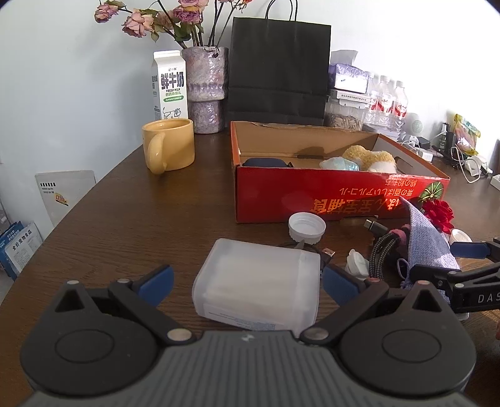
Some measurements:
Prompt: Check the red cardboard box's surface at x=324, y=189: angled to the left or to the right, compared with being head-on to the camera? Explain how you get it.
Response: Normal (right, down, forward): x=0.08, y=0.57, z=-0.82
Result: to the right

